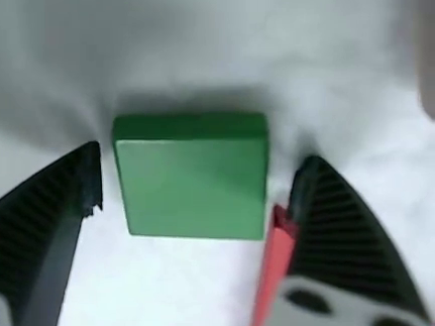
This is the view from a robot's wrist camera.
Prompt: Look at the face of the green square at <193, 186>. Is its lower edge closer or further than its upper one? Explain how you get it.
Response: Normal (right, down, forward): (0.09, 0.64, -0.77)
Result: Further

